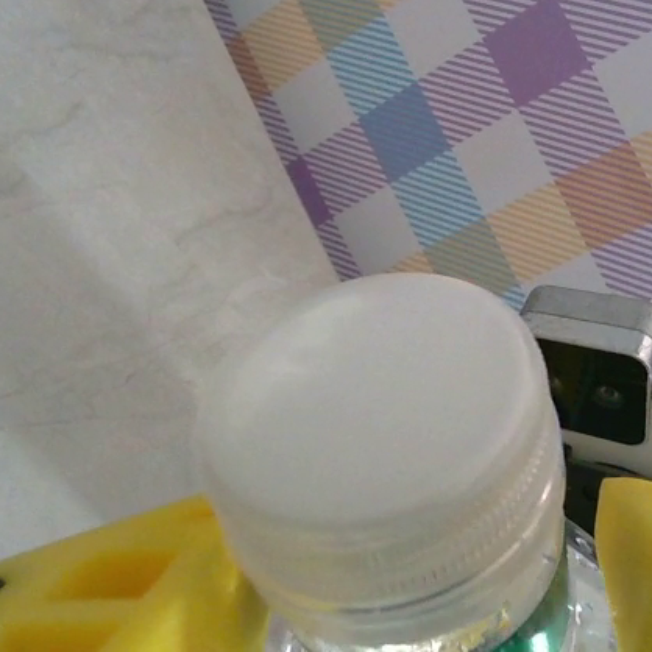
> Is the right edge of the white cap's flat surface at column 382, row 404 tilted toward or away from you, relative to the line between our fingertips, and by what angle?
Toward me by 4°
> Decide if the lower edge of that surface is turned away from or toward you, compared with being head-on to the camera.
Toward me
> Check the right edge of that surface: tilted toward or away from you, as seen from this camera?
Toward me
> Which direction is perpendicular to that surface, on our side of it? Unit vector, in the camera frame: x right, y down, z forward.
(-0.20, -0.65, -0.74)
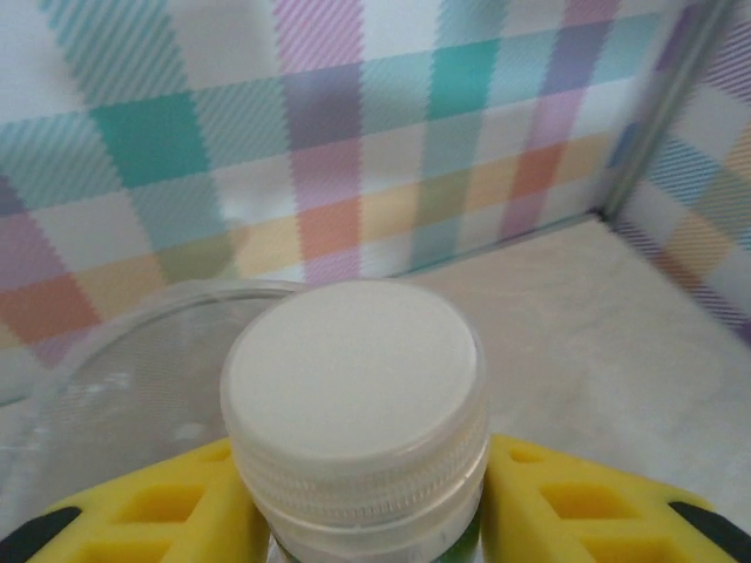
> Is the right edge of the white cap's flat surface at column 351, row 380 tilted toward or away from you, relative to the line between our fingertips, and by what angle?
Toward me by 4°
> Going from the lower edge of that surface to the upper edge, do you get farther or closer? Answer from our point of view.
Farther
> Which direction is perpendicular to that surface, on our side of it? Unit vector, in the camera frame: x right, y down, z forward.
(-0.08, -0.79, -0.61)
